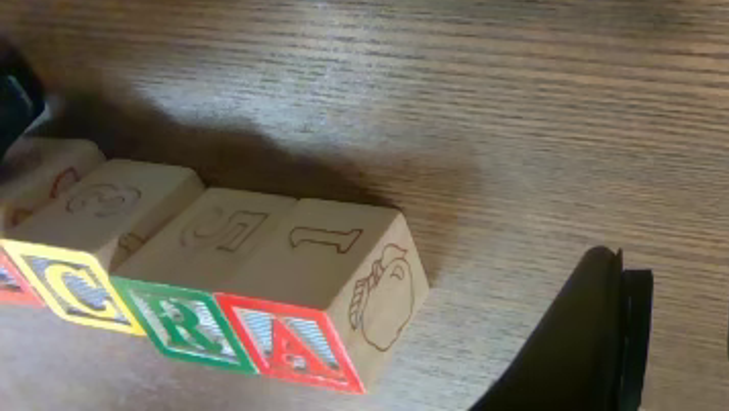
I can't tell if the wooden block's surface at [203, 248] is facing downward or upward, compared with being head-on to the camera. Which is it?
Up
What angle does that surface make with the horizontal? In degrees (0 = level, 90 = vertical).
90 degrees
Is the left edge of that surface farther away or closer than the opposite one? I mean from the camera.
Farther away
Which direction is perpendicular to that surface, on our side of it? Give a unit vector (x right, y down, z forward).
x=-0.28, y=-0.74, z=-0.61
